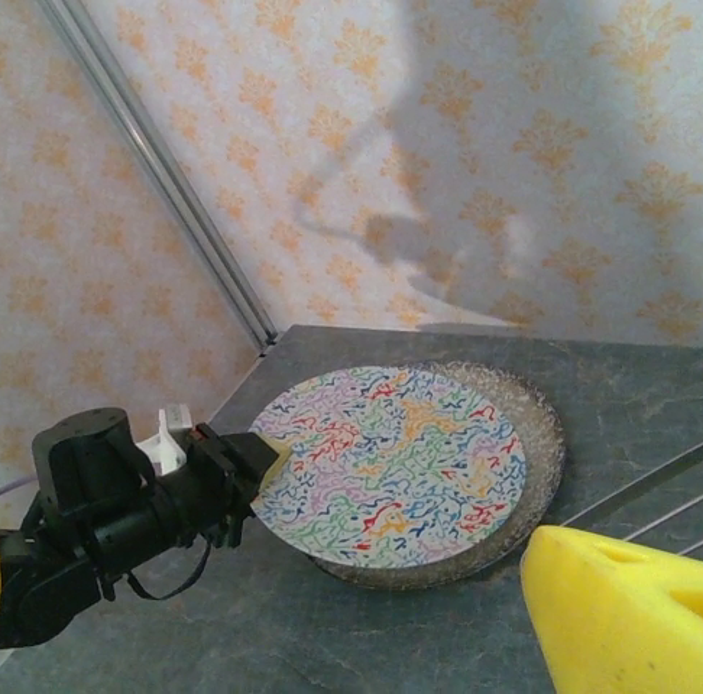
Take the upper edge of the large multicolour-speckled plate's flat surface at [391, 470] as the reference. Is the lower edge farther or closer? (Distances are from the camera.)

closer

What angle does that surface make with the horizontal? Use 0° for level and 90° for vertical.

18°

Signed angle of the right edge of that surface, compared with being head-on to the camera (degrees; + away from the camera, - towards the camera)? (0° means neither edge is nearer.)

-2

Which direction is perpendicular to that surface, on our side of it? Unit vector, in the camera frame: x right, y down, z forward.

(-0.08, -0.82, -0.56)

